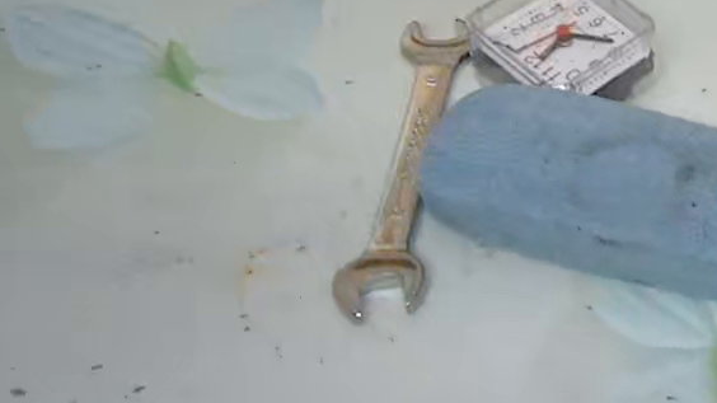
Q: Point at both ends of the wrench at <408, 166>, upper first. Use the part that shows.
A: <446, 15> and <369, 323>
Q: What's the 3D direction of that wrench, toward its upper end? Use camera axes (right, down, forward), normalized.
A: [0.19, -0.71, 0.68]
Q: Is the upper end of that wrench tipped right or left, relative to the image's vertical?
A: Right.
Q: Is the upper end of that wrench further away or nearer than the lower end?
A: Further away.
